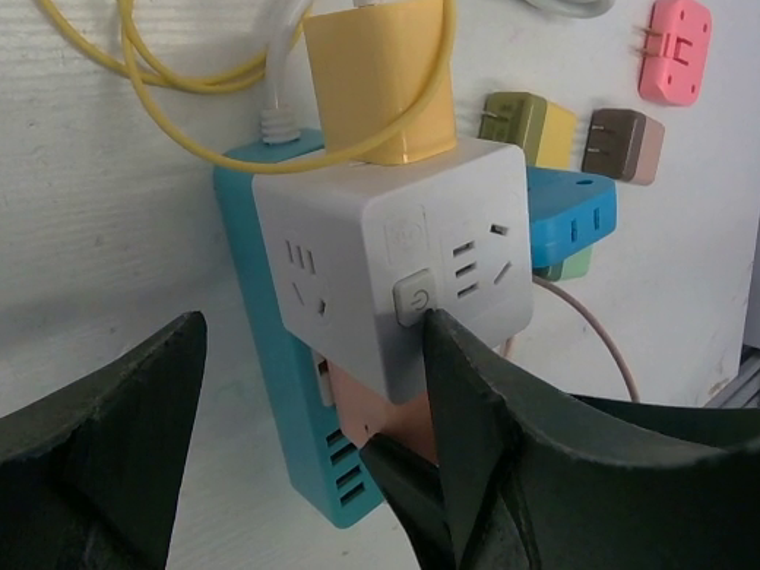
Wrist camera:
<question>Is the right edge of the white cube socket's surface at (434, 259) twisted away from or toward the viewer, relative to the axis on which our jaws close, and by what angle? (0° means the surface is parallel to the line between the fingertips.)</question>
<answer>33° away.</answer>
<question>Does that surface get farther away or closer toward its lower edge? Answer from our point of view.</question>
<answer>Farther away.</answer>
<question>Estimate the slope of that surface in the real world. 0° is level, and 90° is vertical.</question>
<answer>3°.</answer>
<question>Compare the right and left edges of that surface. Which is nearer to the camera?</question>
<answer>Left.</answer>
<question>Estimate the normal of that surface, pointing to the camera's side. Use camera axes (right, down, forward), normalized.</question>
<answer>(0.61, 0.30, -0.74)</answer>
